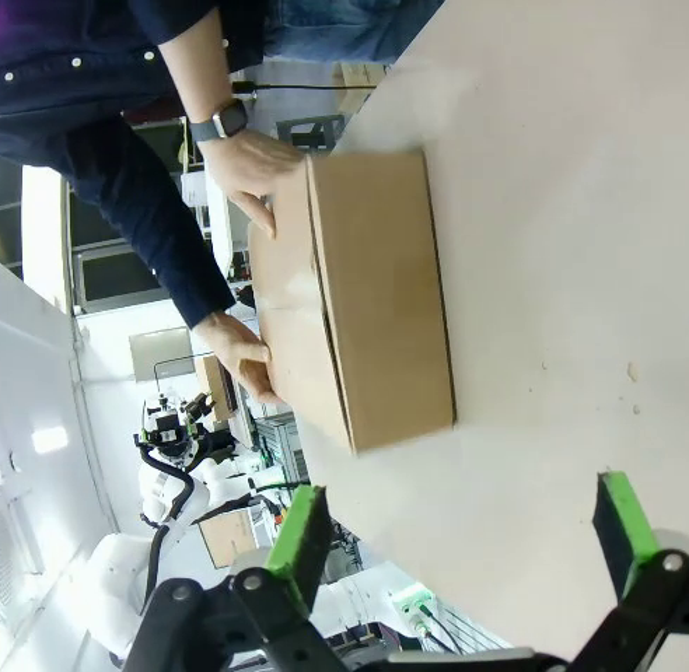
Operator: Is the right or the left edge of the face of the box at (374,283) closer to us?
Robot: The left edge
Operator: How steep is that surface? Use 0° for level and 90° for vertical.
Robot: 90 degrees
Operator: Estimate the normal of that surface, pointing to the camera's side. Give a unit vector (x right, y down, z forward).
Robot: (0.32, 0.03, -0.95)
